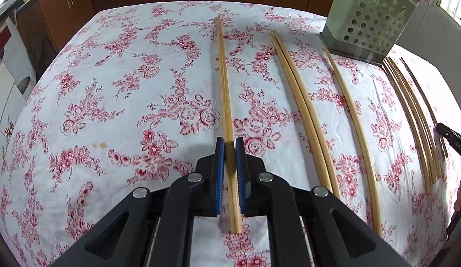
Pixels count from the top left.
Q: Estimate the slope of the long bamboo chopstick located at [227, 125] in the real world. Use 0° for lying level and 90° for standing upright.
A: 1°
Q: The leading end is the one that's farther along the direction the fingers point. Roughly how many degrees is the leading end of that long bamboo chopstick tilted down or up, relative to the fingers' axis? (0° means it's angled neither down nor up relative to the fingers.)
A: 35° up
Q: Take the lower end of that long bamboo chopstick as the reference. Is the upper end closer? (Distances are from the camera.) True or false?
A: false
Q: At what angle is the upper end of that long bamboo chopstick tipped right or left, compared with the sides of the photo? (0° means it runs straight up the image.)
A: 5° left
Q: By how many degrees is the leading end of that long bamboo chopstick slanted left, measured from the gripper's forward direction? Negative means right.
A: 5
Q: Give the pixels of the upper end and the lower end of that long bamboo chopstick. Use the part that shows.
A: [219, 15] and [237, 233]
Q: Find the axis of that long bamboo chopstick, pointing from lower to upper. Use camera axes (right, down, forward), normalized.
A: [-0.08, -0.88, 0.47]
